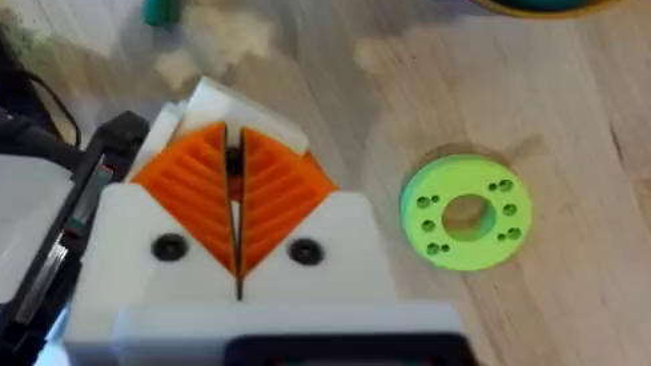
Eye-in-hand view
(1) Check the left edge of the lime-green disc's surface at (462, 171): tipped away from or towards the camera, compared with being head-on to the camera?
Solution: Towards.
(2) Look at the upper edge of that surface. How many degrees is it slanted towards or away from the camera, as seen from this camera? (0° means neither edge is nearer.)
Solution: Towards by 20 degrees.
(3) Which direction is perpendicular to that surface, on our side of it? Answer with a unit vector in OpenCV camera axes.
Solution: (0.08, 0.35, -0.93)
